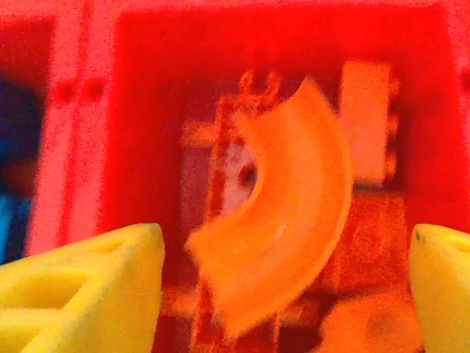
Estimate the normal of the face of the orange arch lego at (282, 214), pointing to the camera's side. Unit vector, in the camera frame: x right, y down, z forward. x=-0.18, y=-0.24, z=-0.95
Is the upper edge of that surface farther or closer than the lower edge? farther
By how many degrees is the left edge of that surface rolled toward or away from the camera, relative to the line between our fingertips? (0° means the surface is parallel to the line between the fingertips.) 4° away from the camera
